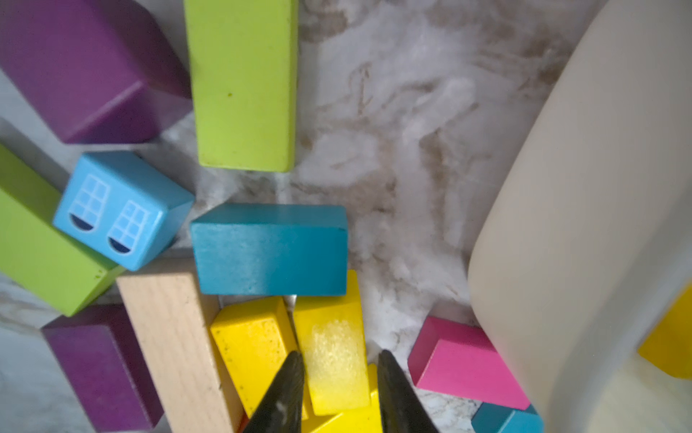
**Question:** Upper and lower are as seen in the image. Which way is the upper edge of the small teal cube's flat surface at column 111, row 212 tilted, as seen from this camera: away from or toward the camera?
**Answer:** toward

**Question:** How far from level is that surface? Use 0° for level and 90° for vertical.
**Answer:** 0°

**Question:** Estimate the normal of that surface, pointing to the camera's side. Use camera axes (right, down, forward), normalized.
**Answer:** x=0.05, y=0.29, z=-0.96

